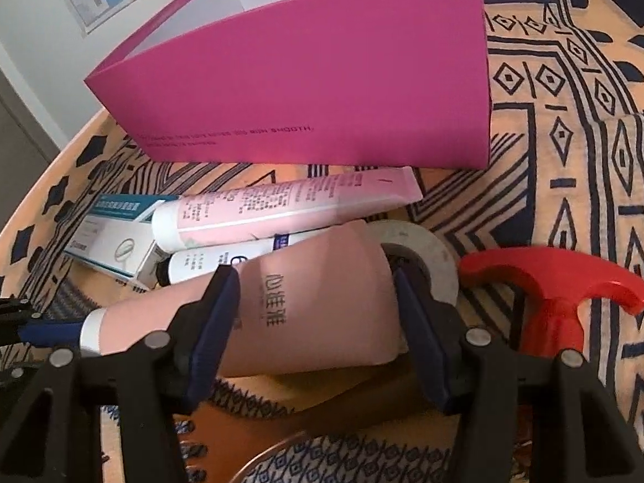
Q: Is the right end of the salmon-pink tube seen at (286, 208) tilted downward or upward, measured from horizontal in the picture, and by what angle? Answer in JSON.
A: {"direction": "up", "degrees": 10}
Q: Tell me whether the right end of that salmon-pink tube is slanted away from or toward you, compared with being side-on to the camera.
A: Toward
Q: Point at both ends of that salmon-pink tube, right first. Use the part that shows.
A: (420, 184) and (153, 230)
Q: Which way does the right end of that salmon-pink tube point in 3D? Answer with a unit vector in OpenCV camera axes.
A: [0.96, -0.14, -0.24]
